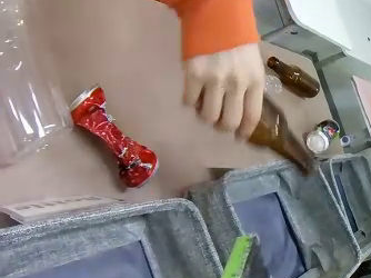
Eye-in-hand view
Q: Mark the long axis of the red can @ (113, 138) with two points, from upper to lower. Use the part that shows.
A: (79, 95) and (149, 179)
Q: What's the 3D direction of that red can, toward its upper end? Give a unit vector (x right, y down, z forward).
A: x=-0.62, y=-0.73, z=-0.30
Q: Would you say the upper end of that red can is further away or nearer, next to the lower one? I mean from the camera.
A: nearer
